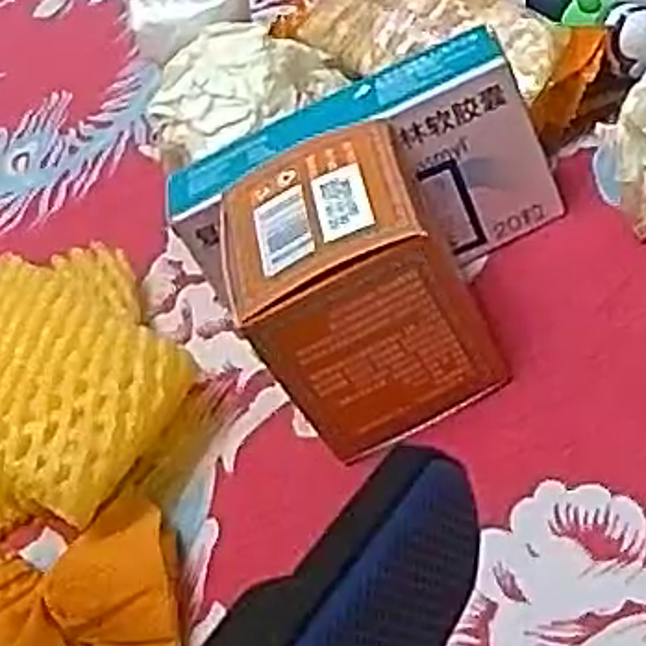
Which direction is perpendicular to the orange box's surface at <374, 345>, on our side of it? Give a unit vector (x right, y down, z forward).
x=0.14, y=0.63, z=-0.77
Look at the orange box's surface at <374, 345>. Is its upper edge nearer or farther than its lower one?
nearer
